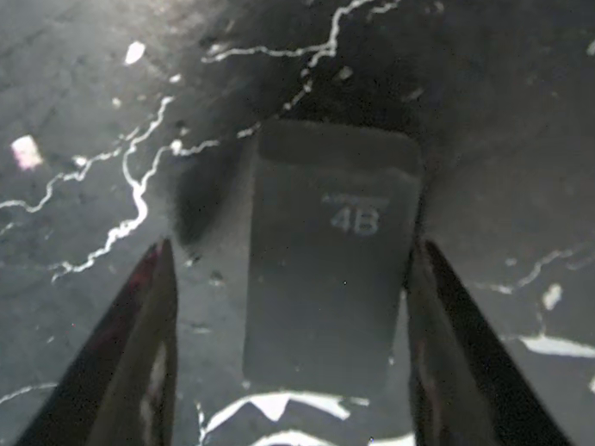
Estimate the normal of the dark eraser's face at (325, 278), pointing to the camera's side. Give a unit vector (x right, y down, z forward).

[-0.07, 0.67, -0.74]

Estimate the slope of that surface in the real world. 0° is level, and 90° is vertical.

2°

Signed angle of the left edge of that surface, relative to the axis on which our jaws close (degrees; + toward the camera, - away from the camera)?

-3

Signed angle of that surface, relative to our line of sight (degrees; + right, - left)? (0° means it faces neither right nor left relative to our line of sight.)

-3

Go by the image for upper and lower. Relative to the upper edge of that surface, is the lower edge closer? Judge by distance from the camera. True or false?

false

